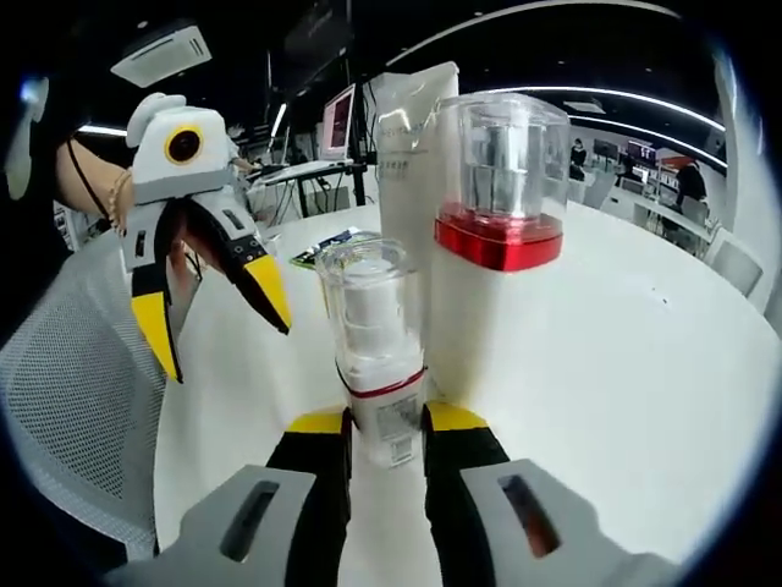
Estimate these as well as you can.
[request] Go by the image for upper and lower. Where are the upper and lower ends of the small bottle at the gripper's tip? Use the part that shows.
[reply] [365, 240] and [394, 466]
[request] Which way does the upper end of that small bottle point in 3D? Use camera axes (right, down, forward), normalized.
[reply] x=-0.07, y=-0.90, z=-0.43
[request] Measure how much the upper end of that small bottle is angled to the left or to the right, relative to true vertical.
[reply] 0 degrees
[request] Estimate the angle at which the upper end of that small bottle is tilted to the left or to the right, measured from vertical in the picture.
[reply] 7 degrees left
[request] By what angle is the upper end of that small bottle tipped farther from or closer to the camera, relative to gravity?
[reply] 5 degrees farther
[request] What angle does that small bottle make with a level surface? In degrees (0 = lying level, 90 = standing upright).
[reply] 85 degrees
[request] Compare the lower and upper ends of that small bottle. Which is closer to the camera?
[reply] upper
